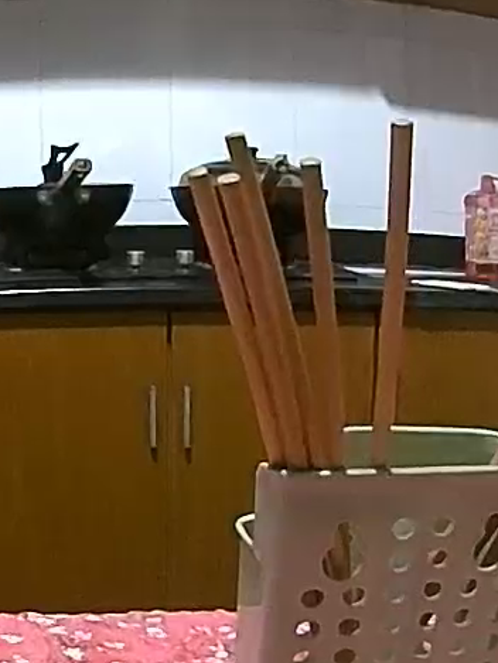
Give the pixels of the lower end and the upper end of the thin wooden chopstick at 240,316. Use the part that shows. 278,466 and 198,168
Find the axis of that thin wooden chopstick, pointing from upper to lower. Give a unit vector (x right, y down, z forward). x=0.20, y=0.81, z=0.55
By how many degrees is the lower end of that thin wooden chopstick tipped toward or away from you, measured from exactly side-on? away by 34°
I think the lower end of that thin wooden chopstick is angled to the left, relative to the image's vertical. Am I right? no
